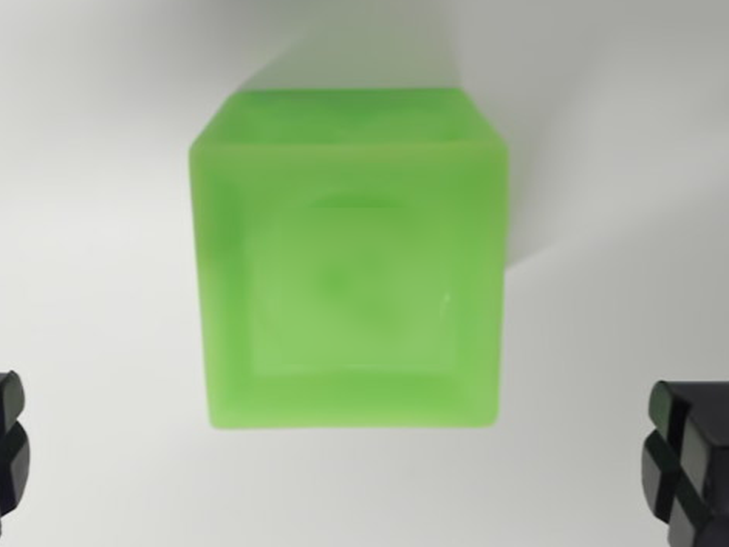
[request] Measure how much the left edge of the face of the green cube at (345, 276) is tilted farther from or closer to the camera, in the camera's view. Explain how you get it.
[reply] Normal (right, down, forward): [0.01, 0.39, -0.92]
Result: 1 deg farther
